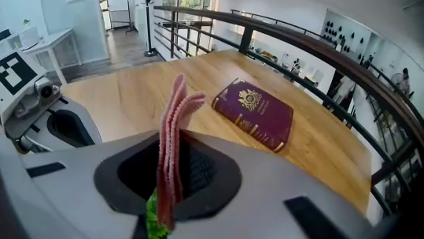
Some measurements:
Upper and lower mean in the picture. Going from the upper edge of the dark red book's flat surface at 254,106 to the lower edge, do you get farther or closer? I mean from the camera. closer
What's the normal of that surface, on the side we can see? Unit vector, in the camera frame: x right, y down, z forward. (0.21, -0.56, -0.80)
